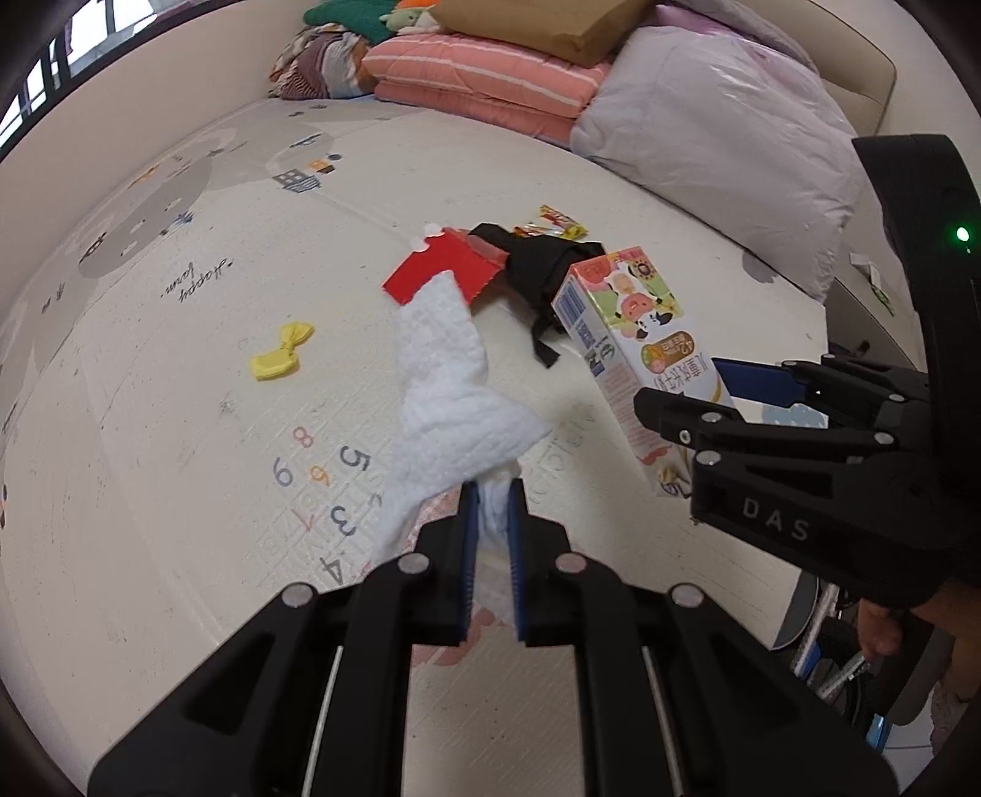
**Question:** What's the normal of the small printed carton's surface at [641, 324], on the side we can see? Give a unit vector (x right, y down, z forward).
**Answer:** [0.14, -0.23, -0.96]

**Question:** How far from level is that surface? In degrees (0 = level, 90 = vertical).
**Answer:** 16°.

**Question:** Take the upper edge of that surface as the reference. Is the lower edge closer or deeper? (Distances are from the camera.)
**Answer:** Closer.

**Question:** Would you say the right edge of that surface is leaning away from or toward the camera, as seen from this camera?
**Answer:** Away from the camera.

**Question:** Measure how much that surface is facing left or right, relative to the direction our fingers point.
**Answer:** Right by 8°.

